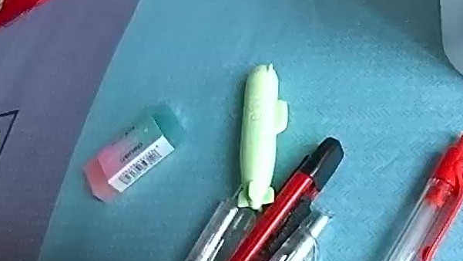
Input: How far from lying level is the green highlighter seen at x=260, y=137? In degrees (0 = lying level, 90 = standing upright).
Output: 2 degrees.
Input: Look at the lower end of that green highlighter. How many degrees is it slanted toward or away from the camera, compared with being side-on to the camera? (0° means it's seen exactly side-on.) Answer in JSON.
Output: {"direction": "toward", "degrees": 35}
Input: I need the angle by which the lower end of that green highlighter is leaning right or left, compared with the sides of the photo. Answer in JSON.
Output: {"direction": "left", "degrees": 5}
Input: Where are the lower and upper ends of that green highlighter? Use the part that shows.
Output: x=254, y=210 and x=267, y=64
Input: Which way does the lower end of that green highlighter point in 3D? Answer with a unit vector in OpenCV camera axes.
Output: x=-0.10, y=0.82, z=-0.57
